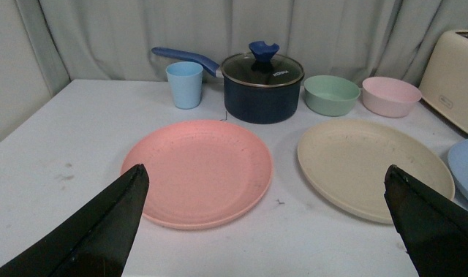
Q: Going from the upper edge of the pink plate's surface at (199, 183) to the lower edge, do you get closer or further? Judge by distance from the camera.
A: closer
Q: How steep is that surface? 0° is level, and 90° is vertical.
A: 1°
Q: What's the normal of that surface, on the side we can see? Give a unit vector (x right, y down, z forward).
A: x=0.02, y=-0.79, z=-0.61
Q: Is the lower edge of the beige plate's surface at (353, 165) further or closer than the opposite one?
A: closer
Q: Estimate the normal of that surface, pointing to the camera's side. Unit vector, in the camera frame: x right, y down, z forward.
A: x=0.02, y=-0.79, z=-0.61
